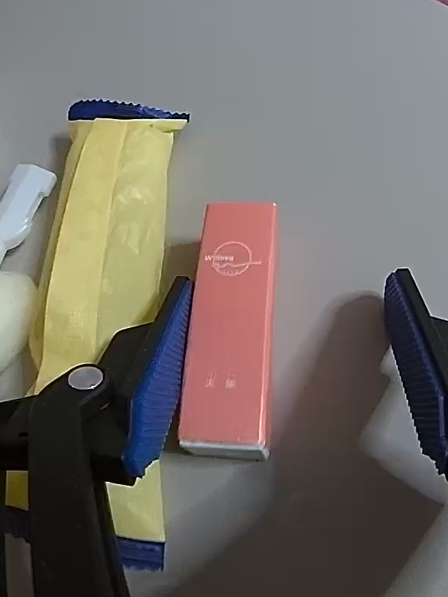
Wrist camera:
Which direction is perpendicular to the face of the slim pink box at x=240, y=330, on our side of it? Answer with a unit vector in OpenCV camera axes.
(-0.08, -0.48, -0.87)
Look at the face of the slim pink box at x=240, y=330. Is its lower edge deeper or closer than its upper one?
Closer
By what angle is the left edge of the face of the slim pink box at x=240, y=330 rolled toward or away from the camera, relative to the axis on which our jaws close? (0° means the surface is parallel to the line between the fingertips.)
Toward by 2 degrees
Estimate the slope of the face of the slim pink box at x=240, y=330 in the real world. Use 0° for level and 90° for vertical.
6 degrees
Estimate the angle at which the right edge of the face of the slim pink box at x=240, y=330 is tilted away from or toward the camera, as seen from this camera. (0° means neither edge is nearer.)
Toward by 3 degrees
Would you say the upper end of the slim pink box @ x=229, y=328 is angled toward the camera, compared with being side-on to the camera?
No
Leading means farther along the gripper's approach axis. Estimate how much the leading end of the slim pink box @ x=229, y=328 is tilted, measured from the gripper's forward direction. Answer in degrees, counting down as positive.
-31
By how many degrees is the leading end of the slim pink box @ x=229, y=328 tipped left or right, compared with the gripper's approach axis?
Right by 2 degrees
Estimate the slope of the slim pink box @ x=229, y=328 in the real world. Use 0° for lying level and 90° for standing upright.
3 degrees
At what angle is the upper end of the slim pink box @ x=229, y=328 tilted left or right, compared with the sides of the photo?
Right by 6 degrees
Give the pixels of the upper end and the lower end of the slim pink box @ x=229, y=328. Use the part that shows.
x=245, y=200 and x=216, y=456
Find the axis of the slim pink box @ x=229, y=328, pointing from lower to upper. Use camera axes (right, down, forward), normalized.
(0.12, -0.88, 0.46)
